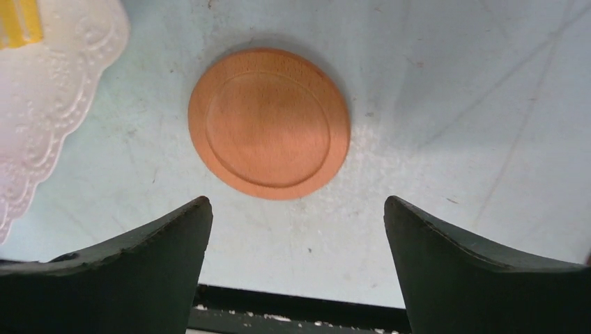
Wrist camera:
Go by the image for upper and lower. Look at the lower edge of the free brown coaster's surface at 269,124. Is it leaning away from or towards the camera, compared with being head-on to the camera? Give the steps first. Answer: Normal (right, down, forward): (-0.16, 0.54, -0.83)
Result: Away.
